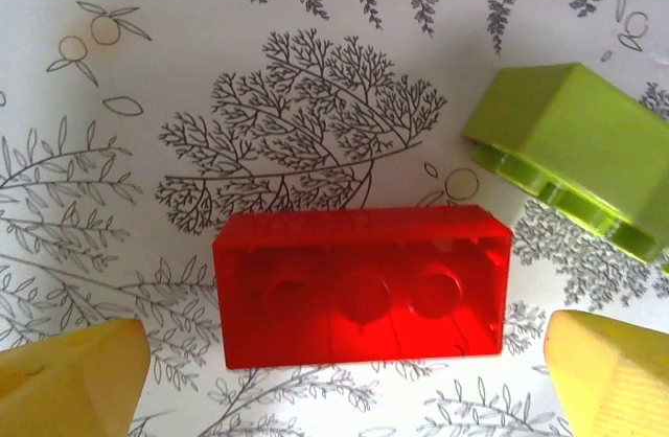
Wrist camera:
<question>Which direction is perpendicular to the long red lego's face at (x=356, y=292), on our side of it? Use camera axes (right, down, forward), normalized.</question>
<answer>x=0.05, y=0.30, z=-0.95</answer>
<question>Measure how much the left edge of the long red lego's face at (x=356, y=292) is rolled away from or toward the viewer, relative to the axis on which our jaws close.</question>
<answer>Toward by 4 degrees</answer>
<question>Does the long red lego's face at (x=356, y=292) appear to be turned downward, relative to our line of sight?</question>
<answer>Yes</answer>
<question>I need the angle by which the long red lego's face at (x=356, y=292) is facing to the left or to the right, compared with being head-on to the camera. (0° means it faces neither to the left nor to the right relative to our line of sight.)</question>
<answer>Right by 7 degrees</answer>
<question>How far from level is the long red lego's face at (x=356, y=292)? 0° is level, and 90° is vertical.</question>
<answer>1 degree</answer>
